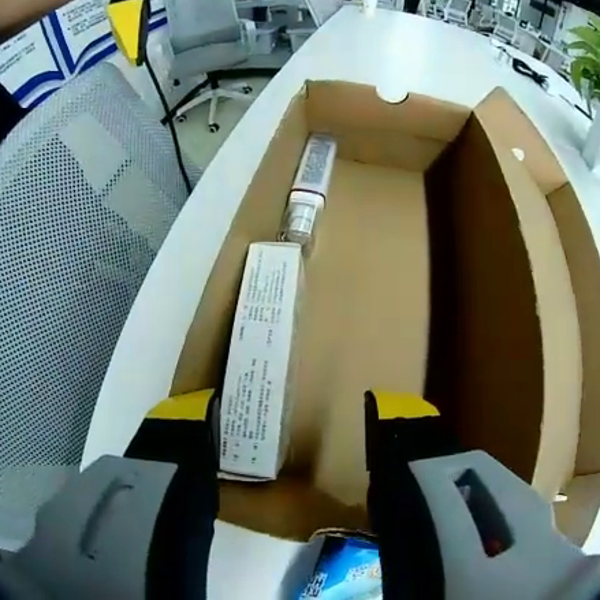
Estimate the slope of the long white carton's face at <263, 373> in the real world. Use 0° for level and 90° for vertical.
3 degrees
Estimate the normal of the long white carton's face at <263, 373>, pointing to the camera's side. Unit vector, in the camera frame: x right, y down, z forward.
[0.00, -0.38, -0.92]
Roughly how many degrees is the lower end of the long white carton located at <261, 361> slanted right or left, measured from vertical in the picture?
left by 6 degrees
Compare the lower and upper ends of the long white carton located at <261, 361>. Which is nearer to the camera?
the lower end
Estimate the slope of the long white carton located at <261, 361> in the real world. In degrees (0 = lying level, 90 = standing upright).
2 degrees
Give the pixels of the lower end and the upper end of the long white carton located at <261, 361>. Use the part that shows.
<249, 480> and <276, 241>
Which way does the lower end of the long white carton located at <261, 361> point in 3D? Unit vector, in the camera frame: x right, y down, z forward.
[-0.07, 0.92, -0.38]
